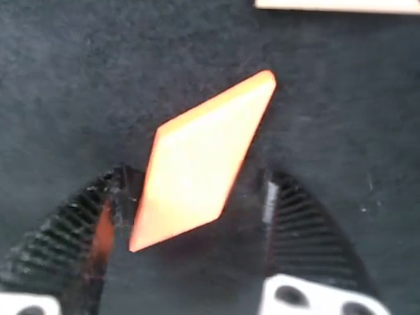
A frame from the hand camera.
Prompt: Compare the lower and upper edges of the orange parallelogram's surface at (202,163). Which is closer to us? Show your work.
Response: Normal (right, down, forward): [0.00, 0.56, -0.83]
Result: The upper edge

